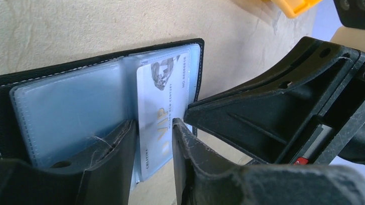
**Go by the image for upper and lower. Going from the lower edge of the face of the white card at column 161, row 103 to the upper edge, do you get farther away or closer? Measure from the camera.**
Closer.

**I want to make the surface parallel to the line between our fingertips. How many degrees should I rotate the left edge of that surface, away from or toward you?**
Turn it 49° away from me.

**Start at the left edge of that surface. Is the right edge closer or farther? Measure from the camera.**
Farther.

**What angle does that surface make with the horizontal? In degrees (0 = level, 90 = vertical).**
2°.

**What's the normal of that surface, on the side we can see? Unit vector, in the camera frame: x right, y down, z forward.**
x=0.81, y=0.22, z=-0.55

